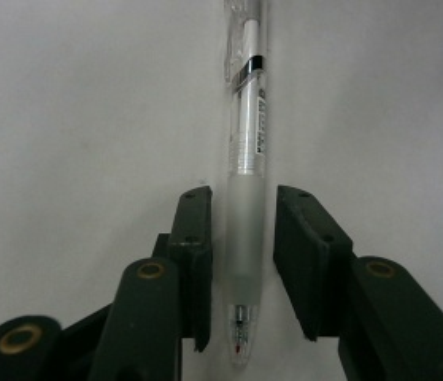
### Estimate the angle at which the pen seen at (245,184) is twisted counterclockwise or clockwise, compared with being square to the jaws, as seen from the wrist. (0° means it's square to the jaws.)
3 degrees clockwise

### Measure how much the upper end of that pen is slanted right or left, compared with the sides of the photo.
1 degree right

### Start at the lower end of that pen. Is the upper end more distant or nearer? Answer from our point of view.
more distant

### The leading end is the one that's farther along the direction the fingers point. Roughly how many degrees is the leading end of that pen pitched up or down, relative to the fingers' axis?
59 degrees up

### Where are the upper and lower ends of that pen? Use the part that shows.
(248,0) and (242,364)

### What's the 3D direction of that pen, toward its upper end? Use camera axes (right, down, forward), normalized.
x=0.03, y=-0.97, z=0.23

